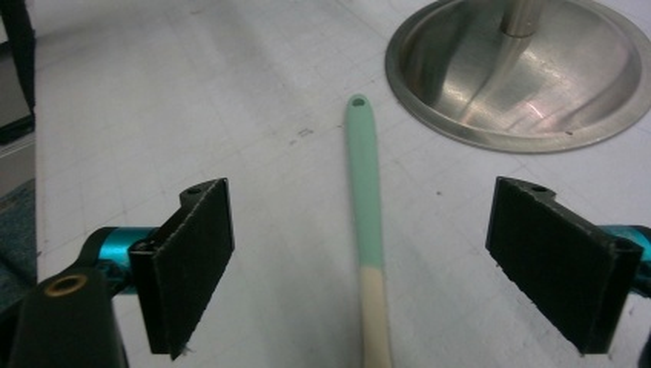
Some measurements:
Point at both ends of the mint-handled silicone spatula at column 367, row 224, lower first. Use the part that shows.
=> column 377, row 367 and column 358, row 94
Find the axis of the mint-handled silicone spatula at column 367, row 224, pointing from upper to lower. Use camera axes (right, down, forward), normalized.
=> [-0.01, 0.85, -0.53]
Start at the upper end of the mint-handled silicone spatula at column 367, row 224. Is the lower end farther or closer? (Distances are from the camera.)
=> Closer
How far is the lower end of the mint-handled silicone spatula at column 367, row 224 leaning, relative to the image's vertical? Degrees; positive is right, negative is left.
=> 4
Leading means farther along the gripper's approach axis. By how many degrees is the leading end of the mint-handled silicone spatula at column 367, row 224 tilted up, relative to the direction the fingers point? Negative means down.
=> 40
